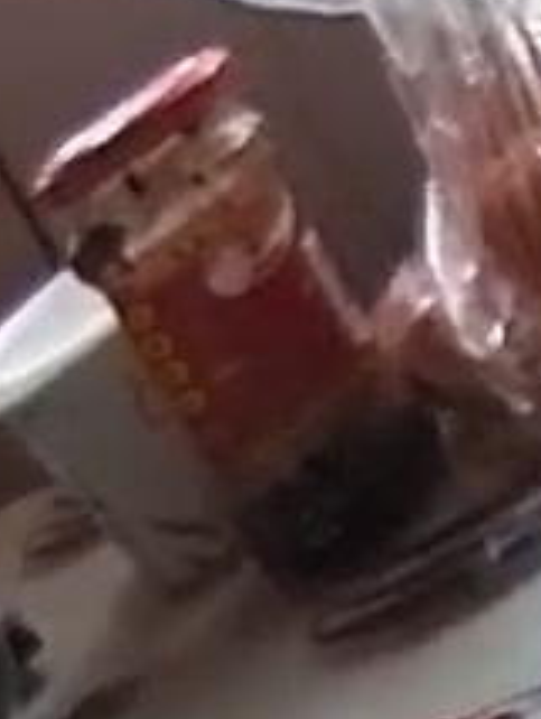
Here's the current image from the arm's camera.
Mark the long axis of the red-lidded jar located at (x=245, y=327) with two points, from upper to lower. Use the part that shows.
(x=120, y=97) and (x=381, y=551)

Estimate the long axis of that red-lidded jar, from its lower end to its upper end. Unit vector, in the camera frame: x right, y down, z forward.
[-0.53, -0.82, -0.22]

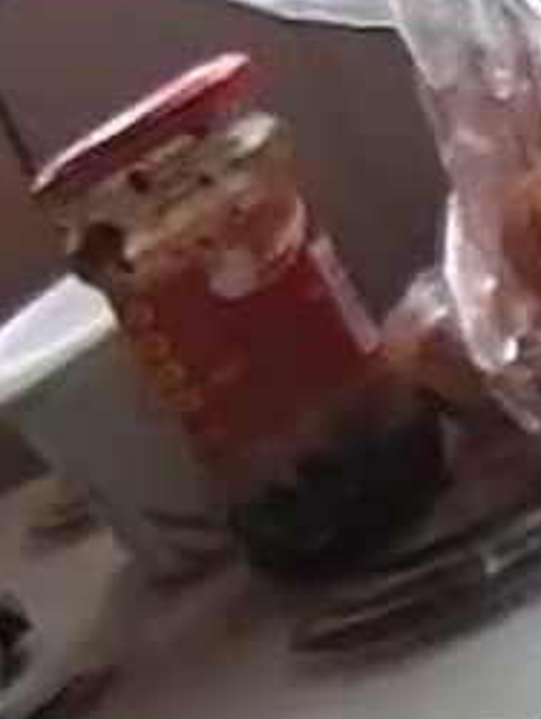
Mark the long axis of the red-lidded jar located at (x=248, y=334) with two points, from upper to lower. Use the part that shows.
(x=135, y=105) and (x=371, y=561)

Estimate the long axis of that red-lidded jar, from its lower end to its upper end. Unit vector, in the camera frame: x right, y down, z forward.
[-0.48, -0.85, -0.24]

